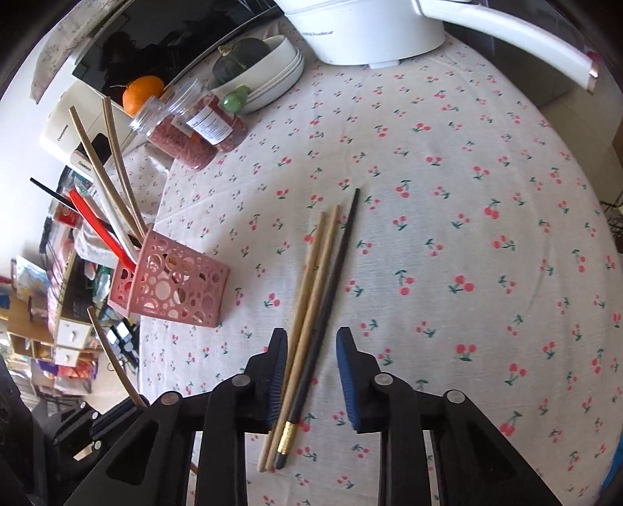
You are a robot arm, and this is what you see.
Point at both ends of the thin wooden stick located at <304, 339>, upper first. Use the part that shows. <338, 205> and <268, 470>
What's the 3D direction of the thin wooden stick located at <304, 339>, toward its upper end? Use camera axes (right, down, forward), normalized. x=0.25, y=-0.93, z=0.26
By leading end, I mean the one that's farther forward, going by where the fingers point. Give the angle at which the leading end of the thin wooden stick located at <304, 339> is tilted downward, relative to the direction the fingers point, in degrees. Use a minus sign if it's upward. -64
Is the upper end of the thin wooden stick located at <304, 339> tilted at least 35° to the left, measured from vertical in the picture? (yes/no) no
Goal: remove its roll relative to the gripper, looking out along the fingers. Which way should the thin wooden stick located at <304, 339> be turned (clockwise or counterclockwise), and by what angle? turn it counterclockwise by 16°
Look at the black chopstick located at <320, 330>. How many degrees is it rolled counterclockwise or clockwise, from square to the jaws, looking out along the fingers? clockwise by 18°
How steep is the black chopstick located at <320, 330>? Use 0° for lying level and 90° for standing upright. 1°
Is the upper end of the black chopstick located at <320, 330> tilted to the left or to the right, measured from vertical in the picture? to the right
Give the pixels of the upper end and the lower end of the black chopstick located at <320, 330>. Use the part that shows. <358, 188> and <276, 468>
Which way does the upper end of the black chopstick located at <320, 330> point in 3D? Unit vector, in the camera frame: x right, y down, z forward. x=0.28, y=-0.93, z=0.25
